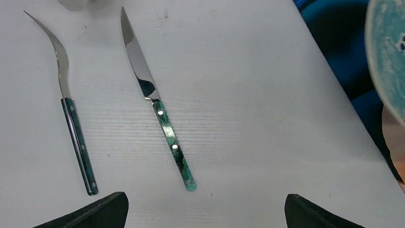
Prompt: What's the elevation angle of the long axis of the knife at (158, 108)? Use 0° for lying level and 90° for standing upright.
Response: 2 deg

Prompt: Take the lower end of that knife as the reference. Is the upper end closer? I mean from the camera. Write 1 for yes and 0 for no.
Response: 0

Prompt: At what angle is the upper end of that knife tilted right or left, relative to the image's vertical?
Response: Left by 23 deg

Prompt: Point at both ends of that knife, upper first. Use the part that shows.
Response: (115, 9) and (193, 190)

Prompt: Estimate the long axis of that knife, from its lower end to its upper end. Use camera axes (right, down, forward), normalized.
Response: x=-0.39, y=-0.91, z=0.16

